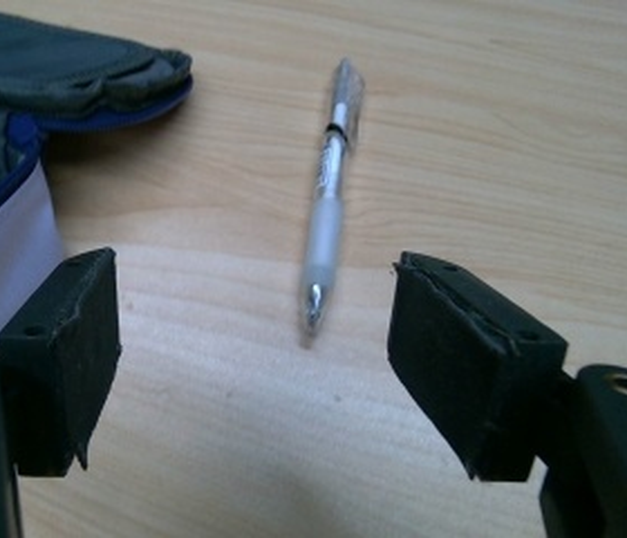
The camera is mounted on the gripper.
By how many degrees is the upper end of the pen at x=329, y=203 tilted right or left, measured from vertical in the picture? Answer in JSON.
{"direction": "right", "degrees": 9}

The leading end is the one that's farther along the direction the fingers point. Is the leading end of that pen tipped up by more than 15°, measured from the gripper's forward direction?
Yes.

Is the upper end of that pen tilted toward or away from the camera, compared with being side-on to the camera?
Away.

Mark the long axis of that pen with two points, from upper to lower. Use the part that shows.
x=351, y=59 and x=308, y=334

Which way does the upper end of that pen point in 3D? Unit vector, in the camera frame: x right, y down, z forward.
[0.13, -0.80, 0.58]

